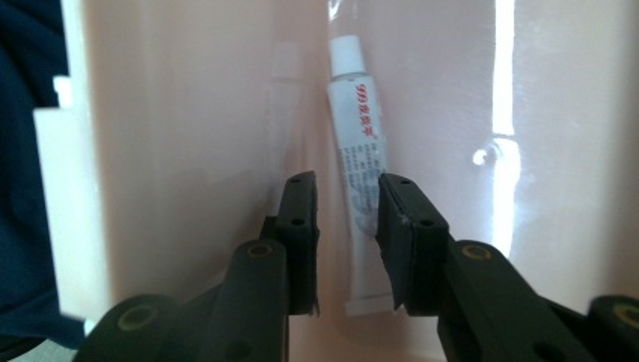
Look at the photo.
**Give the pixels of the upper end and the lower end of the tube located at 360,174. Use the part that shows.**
349,34 and 369,314

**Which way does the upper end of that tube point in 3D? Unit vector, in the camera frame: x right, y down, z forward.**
(-0.09, -0.99, -0.12)

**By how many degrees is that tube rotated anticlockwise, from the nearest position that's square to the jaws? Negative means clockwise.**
5

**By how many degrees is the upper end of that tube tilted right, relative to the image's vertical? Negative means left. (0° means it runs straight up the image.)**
-4

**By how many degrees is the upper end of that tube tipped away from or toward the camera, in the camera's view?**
7° toward.

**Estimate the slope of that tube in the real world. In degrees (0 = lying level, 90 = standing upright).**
1°.

